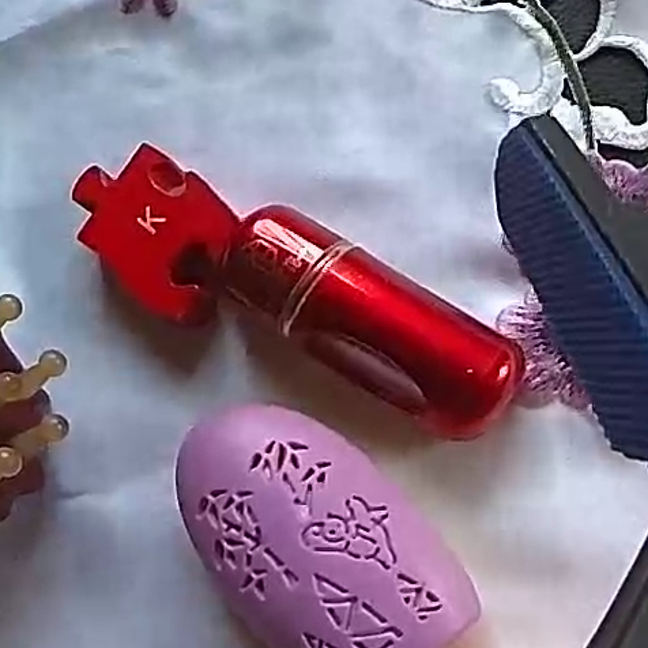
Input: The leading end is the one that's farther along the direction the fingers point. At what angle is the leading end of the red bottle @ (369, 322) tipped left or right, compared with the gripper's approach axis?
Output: 46 degrees left.
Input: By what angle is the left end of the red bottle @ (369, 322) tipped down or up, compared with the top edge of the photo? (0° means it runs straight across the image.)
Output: 35 degrees up.
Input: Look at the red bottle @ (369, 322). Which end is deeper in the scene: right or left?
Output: Left.
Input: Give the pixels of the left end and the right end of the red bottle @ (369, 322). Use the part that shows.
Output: (236, 227) and (504, 411)
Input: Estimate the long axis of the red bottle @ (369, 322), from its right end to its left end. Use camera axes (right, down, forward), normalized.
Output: (-0.77, -0.59, 0.23)
